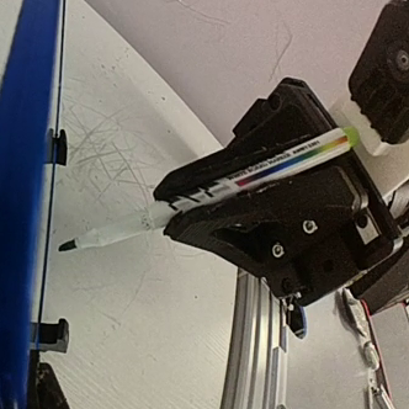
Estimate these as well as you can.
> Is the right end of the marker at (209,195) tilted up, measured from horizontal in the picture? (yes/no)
yes
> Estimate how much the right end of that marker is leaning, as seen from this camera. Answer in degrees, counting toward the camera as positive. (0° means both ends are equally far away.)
-19
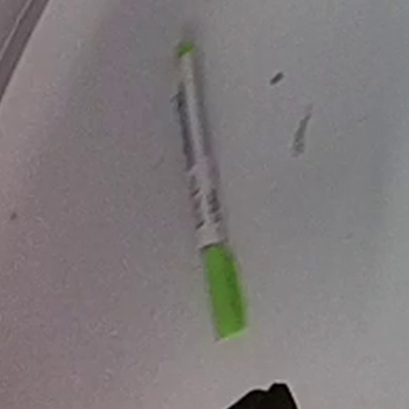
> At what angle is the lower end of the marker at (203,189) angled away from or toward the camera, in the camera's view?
17° toward the camera
